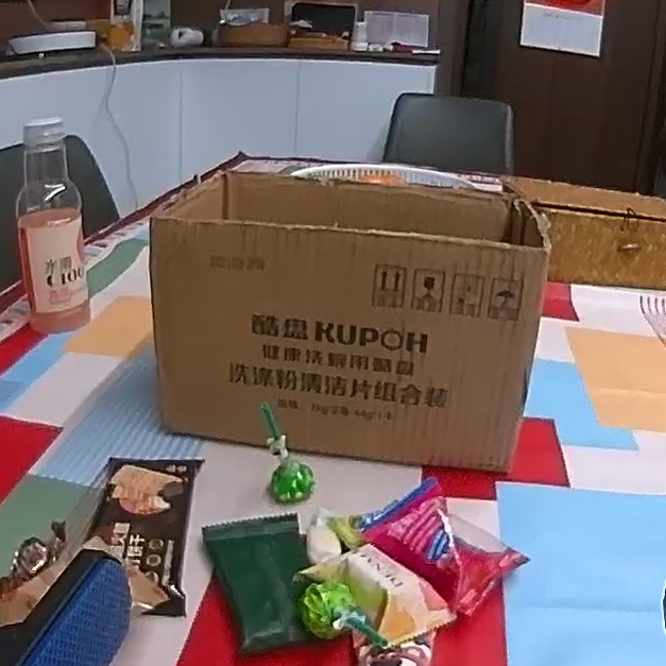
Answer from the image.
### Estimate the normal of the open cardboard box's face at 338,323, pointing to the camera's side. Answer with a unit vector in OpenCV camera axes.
[-0.18, 0.42, -0.89]

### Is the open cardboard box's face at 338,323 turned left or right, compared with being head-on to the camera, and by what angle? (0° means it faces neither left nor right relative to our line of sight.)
11 degrees left

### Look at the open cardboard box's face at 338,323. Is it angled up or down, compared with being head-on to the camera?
down

